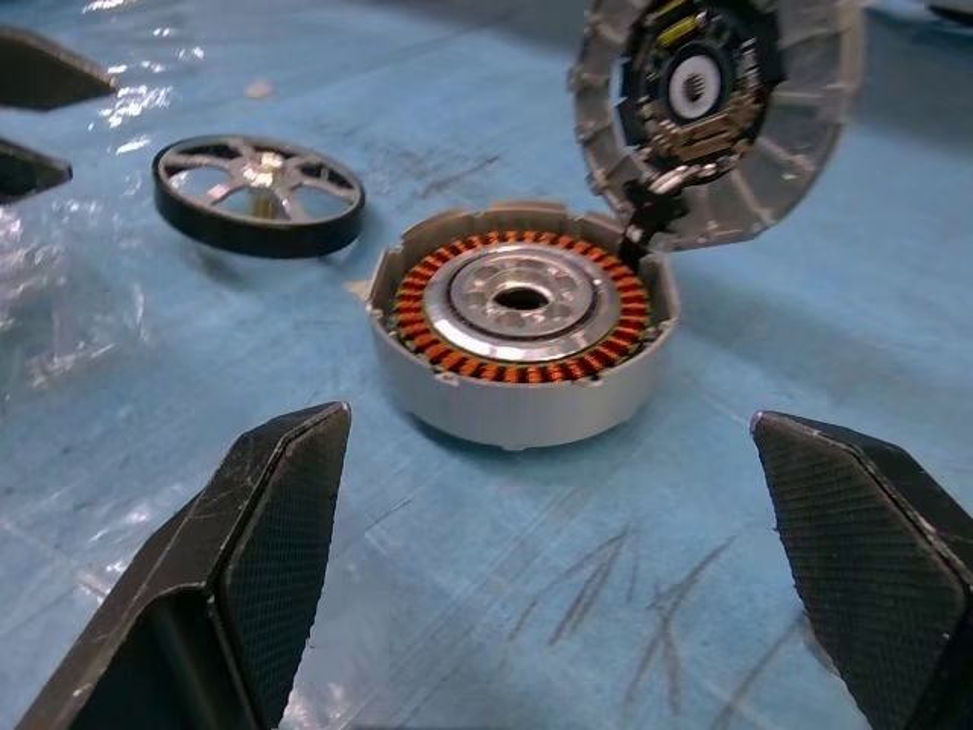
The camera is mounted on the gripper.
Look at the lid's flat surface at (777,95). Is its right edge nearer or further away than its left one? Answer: Nearer
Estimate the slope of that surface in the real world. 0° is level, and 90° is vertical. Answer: 80 degrees
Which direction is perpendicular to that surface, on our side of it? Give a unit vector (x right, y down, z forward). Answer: [-0.83, 0.26, -0.50]
